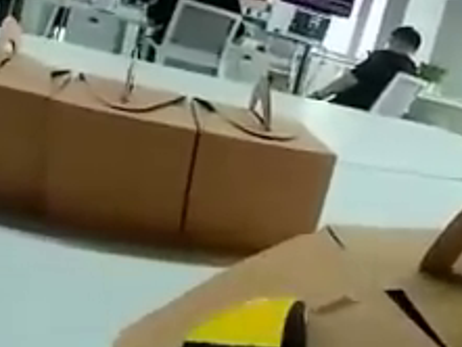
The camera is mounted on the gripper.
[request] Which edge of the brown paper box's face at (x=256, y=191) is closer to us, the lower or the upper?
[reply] upper
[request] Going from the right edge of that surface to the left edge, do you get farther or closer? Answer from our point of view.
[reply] closer
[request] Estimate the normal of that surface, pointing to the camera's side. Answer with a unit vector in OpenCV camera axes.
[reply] x=0.15, y=0.36, z=-0.92
